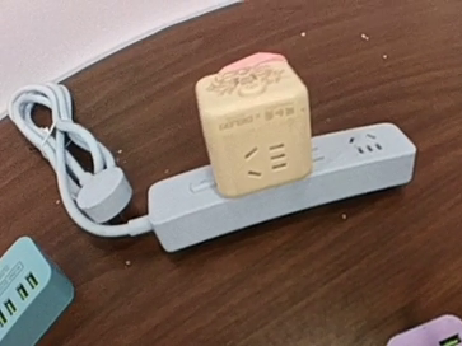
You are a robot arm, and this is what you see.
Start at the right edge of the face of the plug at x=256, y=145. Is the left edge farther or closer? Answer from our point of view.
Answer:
Closer.
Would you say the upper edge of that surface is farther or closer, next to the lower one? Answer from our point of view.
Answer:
Closer.
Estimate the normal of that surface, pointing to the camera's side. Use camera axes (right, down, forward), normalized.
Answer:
x=0.16, y=0.52, z=-0.84
